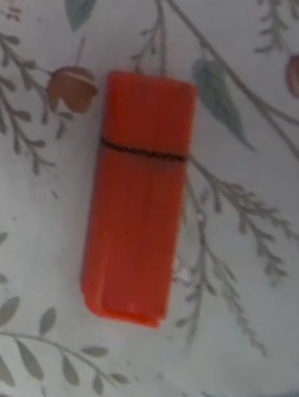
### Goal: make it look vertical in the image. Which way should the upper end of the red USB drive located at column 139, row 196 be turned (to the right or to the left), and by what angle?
Turn it 8 degrees to the left

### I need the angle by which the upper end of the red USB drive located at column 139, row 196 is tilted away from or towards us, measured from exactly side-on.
13 degrees towards us

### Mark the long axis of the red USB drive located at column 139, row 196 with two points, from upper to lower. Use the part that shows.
column 156, row 76 and column 122, row 325

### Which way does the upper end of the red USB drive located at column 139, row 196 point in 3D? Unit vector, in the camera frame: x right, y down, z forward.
[0.21, -0.95, -0.22]

